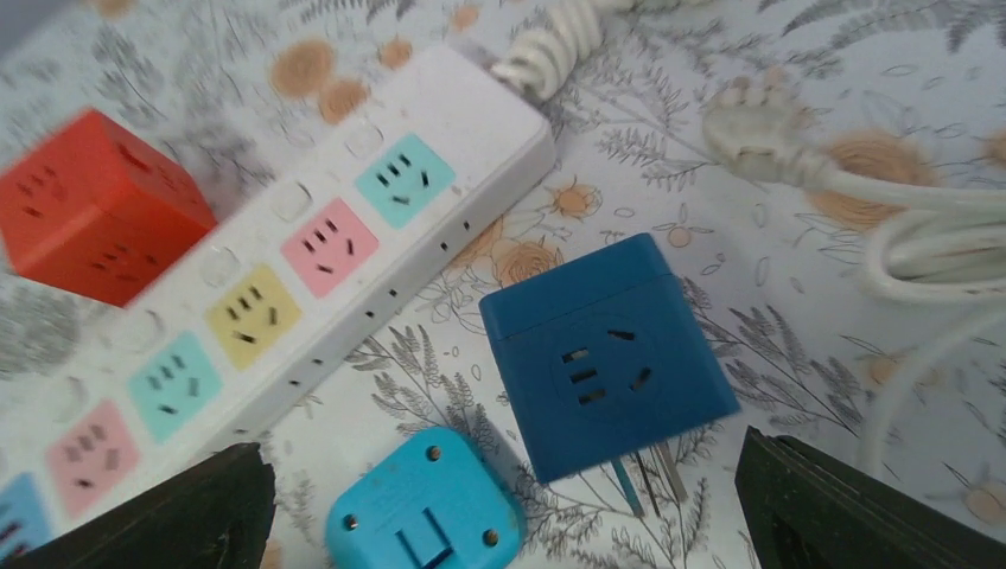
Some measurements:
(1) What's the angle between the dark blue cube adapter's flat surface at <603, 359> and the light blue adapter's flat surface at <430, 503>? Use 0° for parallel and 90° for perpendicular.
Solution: 1 deg
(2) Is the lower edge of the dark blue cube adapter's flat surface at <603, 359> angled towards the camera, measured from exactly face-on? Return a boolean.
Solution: True
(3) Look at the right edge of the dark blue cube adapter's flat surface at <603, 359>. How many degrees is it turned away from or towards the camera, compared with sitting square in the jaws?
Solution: 8 deg towards
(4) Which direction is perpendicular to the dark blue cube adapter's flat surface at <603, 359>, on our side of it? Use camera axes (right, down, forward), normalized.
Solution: [-0.18, -0.31, -0.93]
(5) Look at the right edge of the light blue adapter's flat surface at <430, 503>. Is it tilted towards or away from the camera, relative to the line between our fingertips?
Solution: Towards
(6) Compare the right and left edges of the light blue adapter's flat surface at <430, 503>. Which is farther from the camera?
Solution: Left
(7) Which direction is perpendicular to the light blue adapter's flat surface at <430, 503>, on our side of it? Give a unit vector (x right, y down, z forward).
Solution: [-0.19, -0.31, -0.93]
